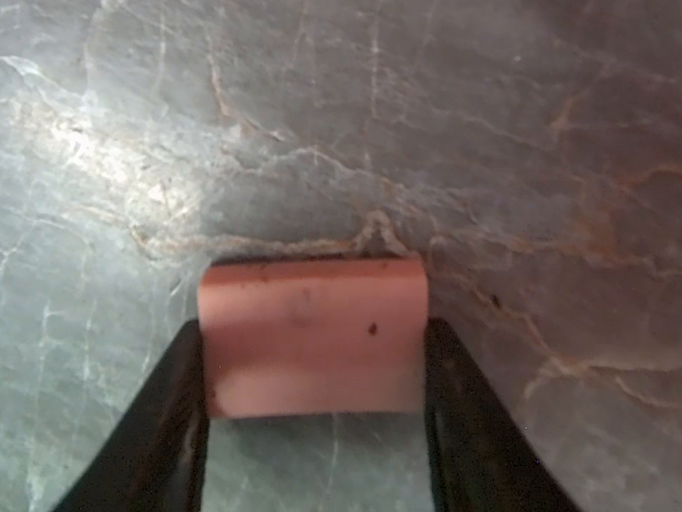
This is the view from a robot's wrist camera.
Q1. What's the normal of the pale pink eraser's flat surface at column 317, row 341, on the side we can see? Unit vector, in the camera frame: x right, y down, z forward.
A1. (0.04, 0.34, -0.94)

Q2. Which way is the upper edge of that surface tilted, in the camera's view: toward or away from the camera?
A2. Toward the camera

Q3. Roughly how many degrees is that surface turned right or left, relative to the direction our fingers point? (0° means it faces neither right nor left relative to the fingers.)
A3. 0°

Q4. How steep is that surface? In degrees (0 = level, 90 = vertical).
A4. 3°

